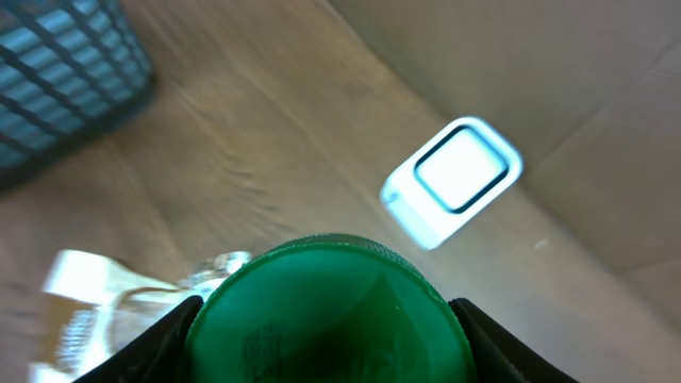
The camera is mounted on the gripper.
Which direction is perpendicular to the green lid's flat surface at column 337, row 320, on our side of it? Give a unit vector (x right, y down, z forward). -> x=-0.02, y=-0.05, z=-1.00
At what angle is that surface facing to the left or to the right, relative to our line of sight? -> To the left by 2 degrees.
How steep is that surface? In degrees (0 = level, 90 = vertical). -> 21 degrees.
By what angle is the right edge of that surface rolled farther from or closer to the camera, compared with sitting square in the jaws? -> Closer to the camera by 2 degrees.
